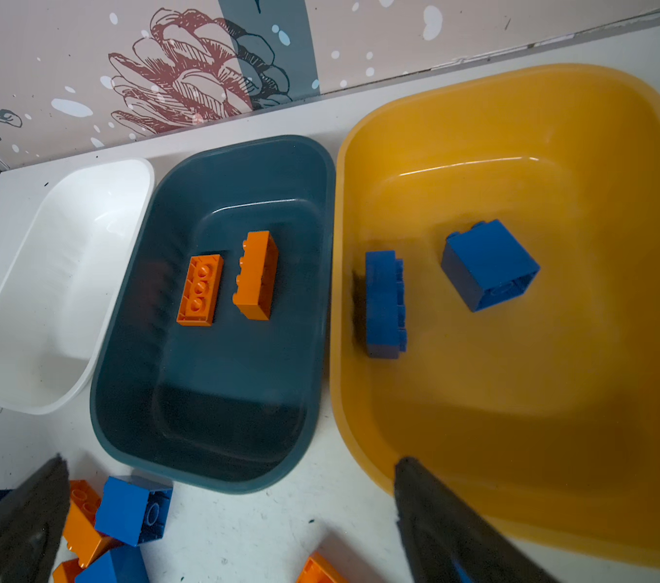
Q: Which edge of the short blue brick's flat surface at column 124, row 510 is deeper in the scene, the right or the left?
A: The left edge
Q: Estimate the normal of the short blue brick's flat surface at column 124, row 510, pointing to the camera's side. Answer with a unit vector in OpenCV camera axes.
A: [-0.13, -0.41, -0.90]
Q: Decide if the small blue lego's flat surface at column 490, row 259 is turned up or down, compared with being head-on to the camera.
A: Up
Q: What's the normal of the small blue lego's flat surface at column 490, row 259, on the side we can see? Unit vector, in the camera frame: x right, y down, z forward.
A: [-0.16, -0.43, -0.89]
